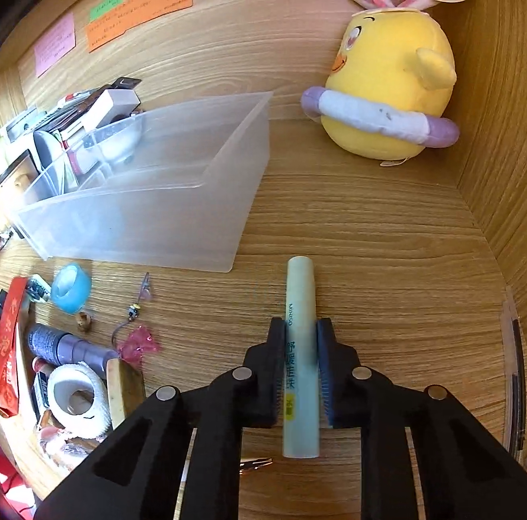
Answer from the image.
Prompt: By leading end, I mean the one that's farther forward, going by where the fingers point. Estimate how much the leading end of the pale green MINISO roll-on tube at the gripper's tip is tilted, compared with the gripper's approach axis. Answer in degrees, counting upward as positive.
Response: 41

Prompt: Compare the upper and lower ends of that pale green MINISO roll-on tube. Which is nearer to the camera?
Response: Lower.

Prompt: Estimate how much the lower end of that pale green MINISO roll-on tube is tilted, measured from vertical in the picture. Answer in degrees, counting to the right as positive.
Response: 1

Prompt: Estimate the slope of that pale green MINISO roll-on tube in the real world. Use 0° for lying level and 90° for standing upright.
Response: 3 deg.

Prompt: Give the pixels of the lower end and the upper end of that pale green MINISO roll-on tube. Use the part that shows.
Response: 302,458 and 299,256

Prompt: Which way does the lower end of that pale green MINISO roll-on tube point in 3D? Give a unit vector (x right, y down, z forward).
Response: x=-0.07, y=0.81, z=-0.58

